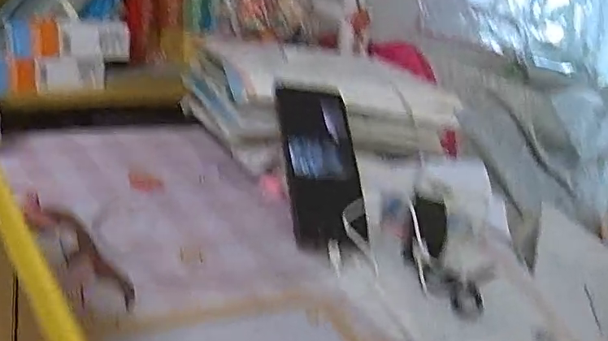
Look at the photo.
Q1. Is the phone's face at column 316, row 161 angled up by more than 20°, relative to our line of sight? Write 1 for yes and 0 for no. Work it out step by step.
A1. Normal (right, down, forward): [0.35, -0.44, -0.83]
Result: 1

